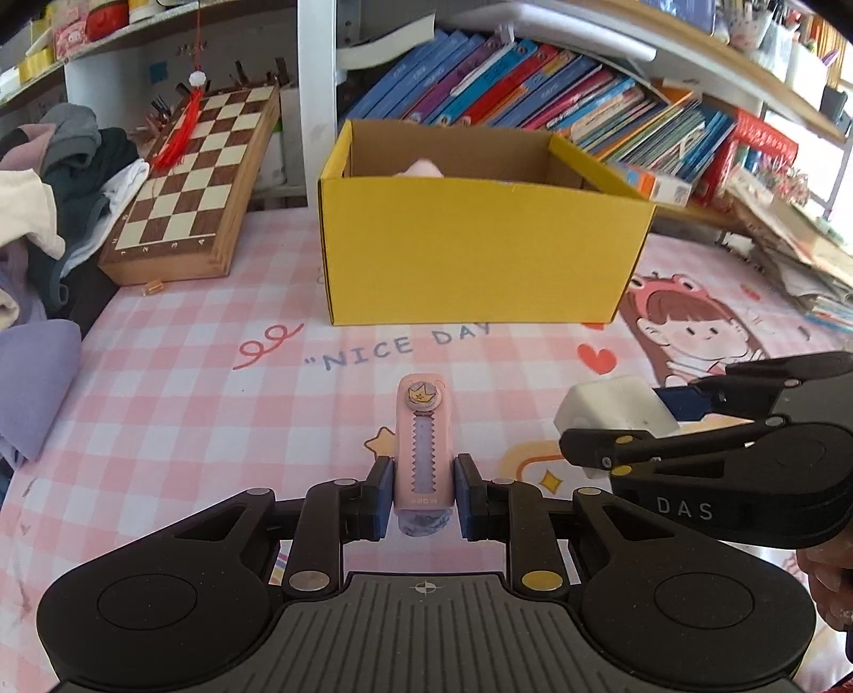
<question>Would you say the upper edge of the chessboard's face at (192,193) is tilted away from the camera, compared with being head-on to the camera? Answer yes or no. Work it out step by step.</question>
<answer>Normal (right, down, forward): x=0.08, y=-0.36, z=-0.93
Result: Yes.</answer>
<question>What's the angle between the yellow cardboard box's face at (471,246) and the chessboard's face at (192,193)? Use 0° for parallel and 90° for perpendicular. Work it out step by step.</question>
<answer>Normal (right, down, forward): x=0.10, y=0.70, z=-0.71
Other normal: x=0.08, y=-0.36, z=-0.93
Result: 66 degrees.</answer>
